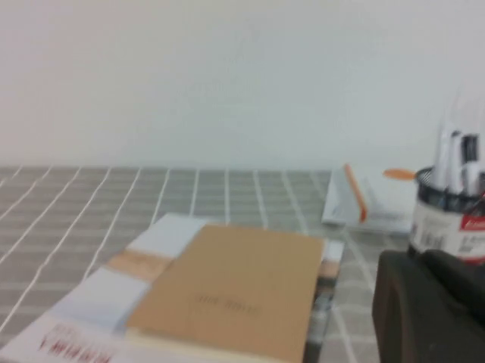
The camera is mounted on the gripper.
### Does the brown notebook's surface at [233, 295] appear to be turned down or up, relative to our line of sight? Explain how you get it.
Normal (right, down, forward): (0.02, -0.93, -0.37)
Result: up

